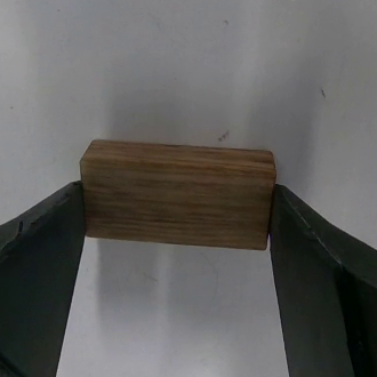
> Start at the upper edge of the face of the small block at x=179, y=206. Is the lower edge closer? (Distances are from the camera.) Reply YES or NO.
NO
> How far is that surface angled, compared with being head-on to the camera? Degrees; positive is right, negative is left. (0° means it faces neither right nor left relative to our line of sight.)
-6
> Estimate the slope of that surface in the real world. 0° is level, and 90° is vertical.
3°.
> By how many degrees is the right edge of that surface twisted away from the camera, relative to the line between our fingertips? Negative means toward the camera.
-3
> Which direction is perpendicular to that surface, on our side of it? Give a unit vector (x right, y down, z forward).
x=-0.07, y=0.47, z=-0.88
